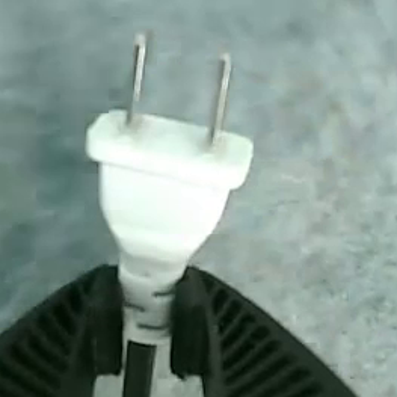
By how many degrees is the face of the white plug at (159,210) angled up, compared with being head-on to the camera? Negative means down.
-36

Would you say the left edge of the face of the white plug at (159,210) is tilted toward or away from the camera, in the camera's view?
away from the camera

